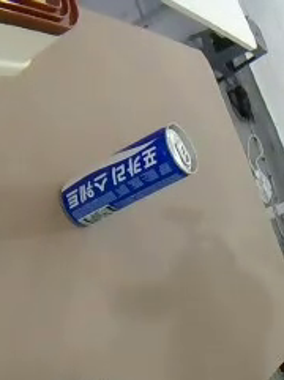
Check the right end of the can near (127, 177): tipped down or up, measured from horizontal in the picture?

up

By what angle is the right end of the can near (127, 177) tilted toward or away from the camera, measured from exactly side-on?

toward by 27°

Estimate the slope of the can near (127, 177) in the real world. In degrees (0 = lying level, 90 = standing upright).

88°

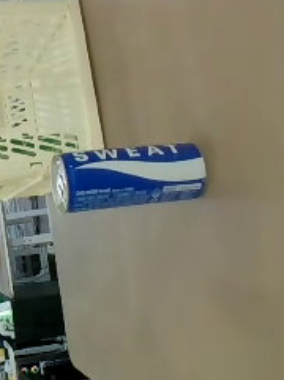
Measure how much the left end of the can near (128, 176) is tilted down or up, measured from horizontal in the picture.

down by 6°

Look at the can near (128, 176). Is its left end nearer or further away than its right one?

nearer

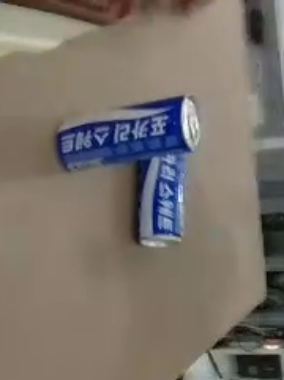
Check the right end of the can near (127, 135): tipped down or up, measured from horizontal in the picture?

up

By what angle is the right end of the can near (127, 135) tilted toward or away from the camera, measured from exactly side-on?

toward by 28°

